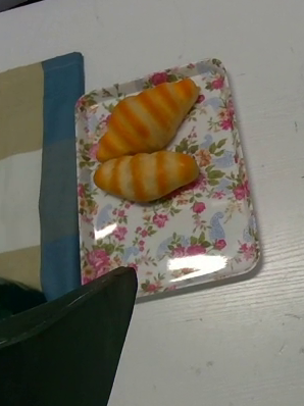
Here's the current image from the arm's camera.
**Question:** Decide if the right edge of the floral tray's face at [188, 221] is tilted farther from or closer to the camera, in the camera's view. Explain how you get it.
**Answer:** Normal (right, down, forward): [-0.40, -0.36, -0.84]
Result: Closer to the camera

